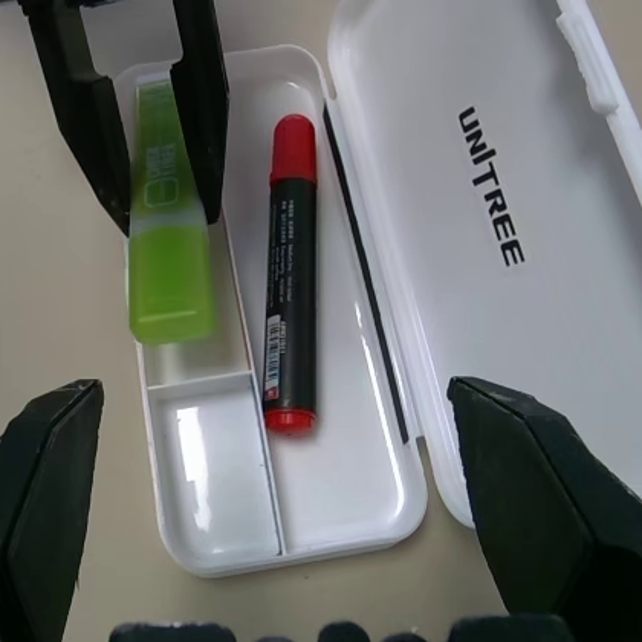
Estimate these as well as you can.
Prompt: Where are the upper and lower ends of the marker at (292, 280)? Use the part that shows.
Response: (295, 115) and (288, 434)

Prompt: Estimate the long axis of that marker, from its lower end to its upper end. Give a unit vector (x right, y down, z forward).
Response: [0.00, -0.93, 0.36]

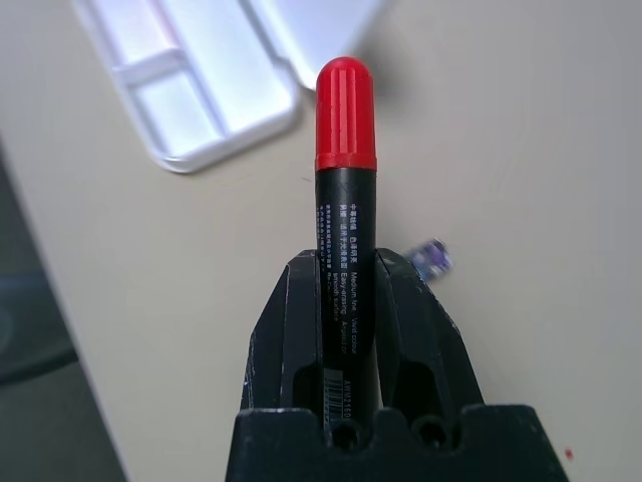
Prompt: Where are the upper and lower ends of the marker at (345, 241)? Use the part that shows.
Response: (342, 57) and (348, 426)

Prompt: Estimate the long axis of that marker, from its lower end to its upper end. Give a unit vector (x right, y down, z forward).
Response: [-0.01, -1.00, 0.04]

